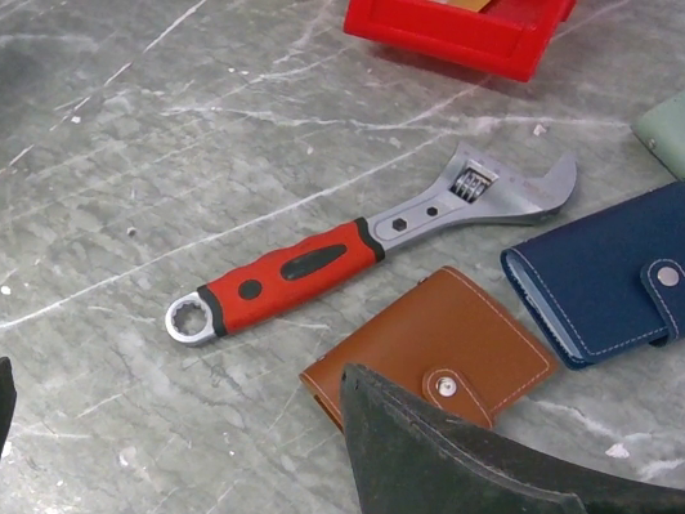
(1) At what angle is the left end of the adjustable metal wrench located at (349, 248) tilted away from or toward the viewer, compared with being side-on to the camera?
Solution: toward by 17°
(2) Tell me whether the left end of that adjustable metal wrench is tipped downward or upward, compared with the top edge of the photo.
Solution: down
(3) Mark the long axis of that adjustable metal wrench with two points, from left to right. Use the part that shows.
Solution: (168, 333) and (568, 145)
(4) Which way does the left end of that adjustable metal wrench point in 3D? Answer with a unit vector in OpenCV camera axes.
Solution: [-0.87, 0.42, -0.25]
